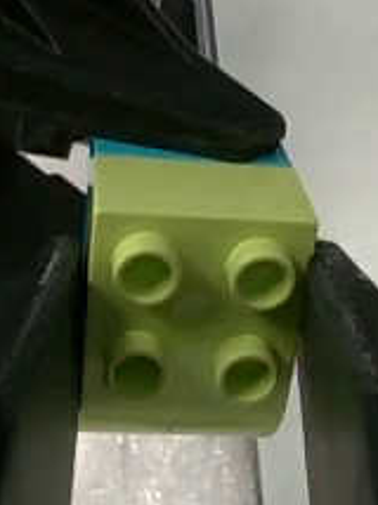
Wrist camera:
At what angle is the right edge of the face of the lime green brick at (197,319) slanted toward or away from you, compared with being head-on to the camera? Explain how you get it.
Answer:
Normal (right, down, forward): [0.03, 0.44, -0.90]
Result: away by 3 deg
